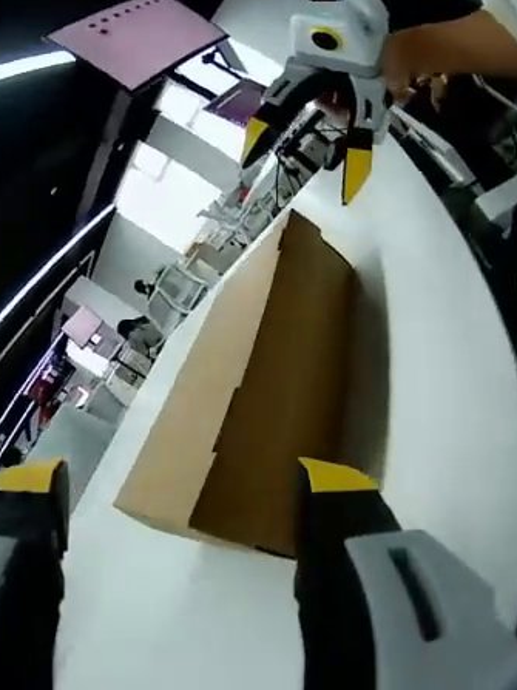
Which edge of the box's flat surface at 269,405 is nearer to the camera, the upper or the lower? Lower.
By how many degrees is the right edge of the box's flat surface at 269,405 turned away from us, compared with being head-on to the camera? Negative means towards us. 42
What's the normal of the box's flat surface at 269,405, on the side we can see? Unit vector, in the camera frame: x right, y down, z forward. (0.62, -0.38, -0.69)
